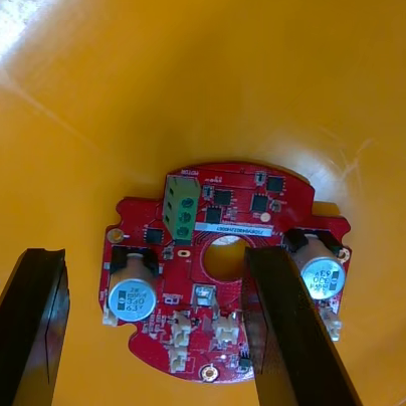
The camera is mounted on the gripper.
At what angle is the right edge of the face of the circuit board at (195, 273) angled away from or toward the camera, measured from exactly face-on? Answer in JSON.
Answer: {"direction": "away", "degrees": 7}
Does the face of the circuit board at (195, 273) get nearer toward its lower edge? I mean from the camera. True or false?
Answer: false
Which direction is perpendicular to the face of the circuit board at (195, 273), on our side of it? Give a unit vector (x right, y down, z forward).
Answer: [0.13, 0.44, -0.89]
